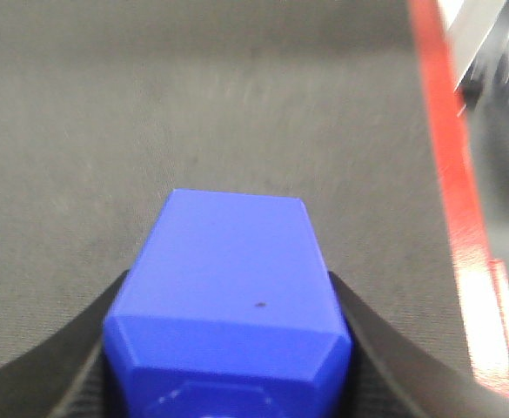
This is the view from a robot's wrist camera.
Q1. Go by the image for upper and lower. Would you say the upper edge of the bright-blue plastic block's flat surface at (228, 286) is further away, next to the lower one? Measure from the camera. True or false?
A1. True.

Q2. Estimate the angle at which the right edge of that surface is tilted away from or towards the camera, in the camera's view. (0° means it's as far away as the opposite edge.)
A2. 4° away.

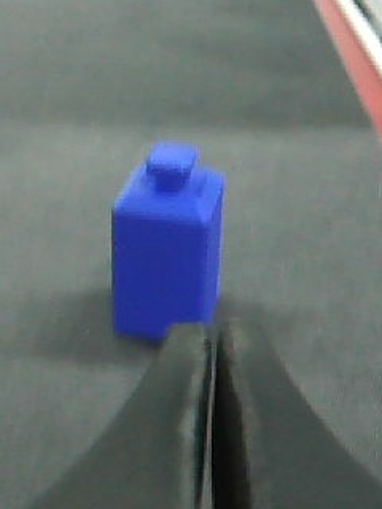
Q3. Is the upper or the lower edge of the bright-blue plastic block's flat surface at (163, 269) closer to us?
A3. Upper.

